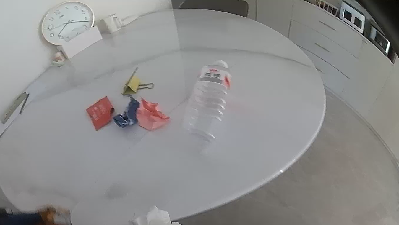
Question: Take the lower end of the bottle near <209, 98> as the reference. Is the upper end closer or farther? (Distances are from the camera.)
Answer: farther

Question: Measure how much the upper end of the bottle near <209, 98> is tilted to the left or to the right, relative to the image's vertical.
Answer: 14° to the right

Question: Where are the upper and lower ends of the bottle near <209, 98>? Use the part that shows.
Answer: <218, 59> and <199, 138>

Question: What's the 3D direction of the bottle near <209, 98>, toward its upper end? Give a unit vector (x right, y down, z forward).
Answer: x=0.21, y=-0.73, z=0.65

